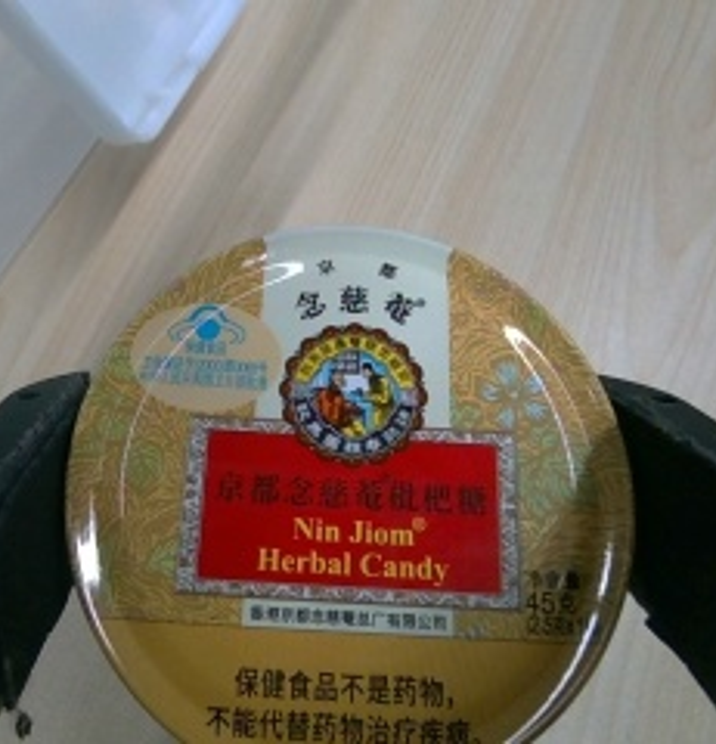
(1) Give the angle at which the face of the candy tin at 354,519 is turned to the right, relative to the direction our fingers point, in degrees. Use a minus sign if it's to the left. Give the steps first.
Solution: Normal (right, down, forward): x=0.11, y=-0.23, z=-0.97
Fingers: x=-0.11, y=-0.30, z=0.95
Result: -1
